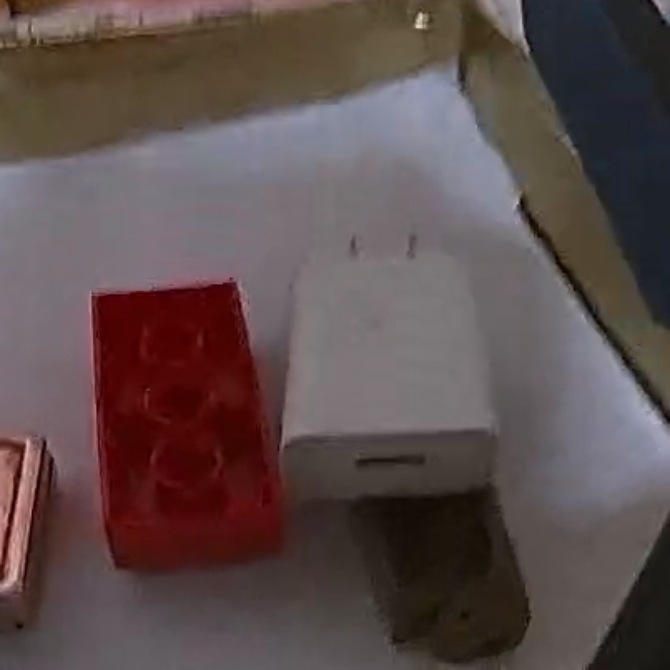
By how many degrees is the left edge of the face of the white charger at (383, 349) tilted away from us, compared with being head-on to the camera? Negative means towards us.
-1

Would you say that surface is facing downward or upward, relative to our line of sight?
Up

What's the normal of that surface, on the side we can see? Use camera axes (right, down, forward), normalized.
x=-0.01, y=-0.67, z=-0.75

